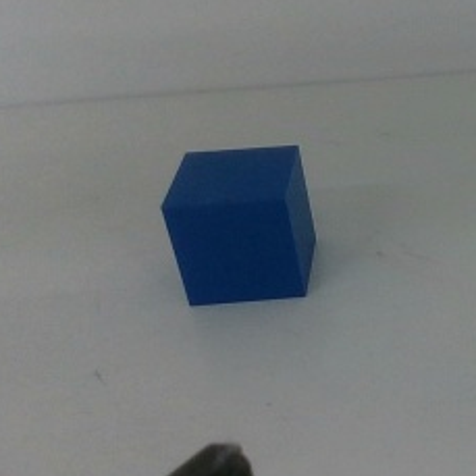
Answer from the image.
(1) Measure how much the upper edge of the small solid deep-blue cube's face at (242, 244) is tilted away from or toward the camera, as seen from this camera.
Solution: 34 degrees toward the camera
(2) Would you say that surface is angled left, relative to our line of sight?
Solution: yes
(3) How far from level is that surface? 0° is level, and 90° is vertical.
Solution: 88 degrees
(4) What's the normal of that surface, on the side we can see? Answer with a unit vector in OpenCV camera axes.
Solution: [-0.14, 0.54, -0.83]
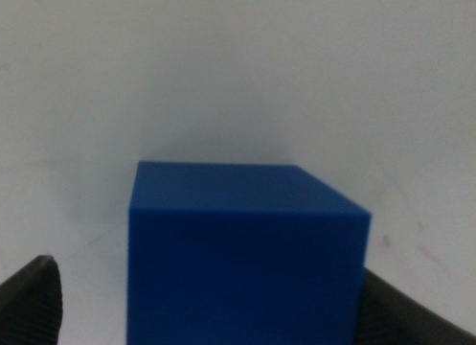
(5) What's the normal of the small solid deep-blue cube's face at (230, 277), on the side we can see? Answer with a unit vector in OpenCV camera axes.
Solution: [0.19, 0.17, -0.97]
